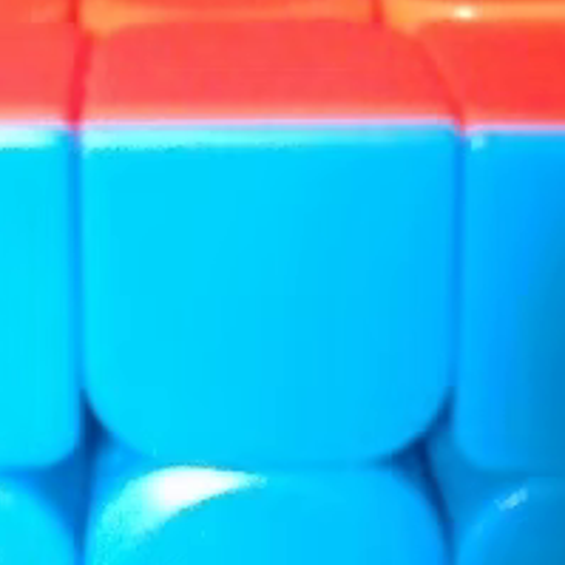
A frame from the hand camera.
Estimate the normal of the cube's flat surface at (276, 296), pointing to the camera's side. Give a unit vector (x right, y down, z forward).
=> x=0.10, y=0.43, z=-0.90
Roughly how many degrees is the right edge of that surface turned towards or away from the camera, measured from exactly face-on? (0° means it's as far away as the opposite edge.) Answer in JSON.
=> {"direction": "away", "degrees": 6}
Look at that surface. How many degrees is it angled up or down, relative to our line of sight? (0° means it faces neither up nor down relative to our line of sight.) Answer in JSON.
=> {"direction": "down", "degrees": 26}
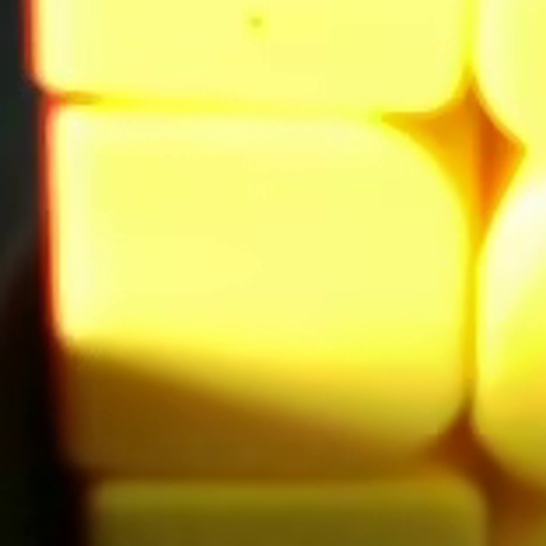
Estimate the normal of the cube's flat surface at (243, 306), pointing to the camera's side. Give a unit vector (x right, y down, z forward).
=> x=-0.15, y=0.64, z=-0.75
